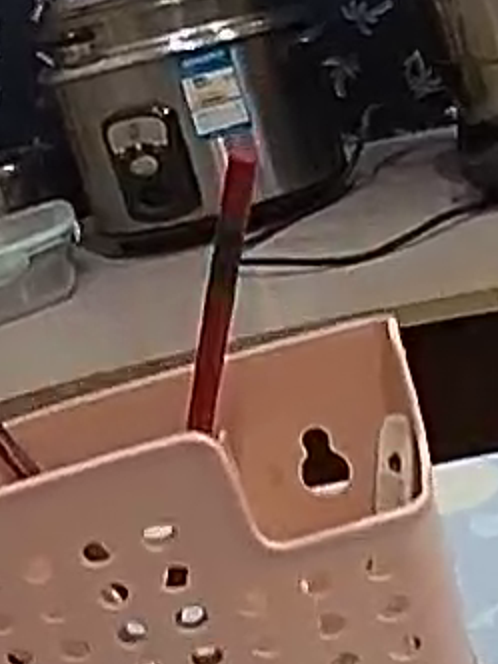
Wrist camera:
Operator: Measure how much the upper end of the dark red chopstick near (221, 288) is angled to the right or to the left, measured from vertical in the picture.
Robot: right by 9°
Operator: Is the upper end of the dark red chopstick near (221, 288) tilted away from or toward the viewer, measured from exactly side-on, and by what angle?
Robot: toward by 20°
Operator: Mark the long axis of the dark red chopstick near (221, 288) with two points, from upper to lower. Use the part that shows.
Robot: (245, 145) and (198, 433)
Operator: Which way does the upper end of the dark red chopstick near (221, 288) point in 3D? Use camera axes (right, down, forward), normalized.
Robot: x=0.15, y=-0.92, z=-0.37
